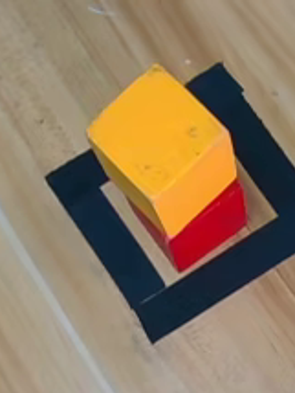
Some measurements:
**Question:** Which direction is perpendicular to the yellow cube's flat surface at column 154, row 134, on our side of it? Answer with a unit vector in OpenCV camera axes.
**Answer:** x=-0.20, y=-0.41, z=-0.89

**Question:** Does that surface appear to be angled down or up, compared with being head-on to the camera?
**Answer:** up

